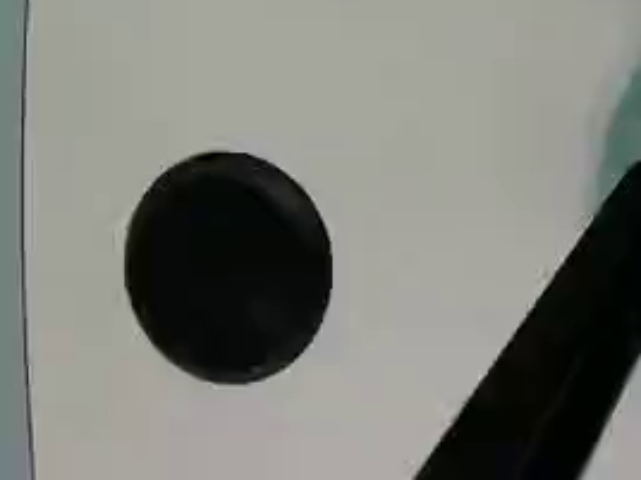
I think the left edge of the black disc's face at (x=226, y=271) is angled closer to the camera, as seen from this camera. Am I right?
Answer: no
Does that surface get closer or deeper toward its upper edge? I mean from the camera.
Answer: closer
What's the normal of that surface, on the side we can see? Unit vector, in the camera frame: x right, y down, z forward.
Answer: [-0.57, 0.30, -0.76]
